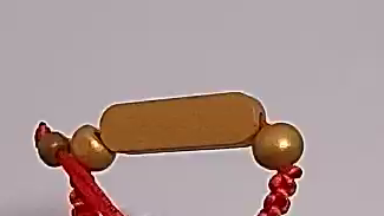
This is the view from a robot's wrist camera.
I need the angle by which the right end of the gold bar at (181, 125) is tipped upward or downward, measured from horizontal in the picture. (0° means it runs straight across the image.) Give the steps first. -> Ends: right (264, 116); left (99, 133)
Result: 6 degrees up
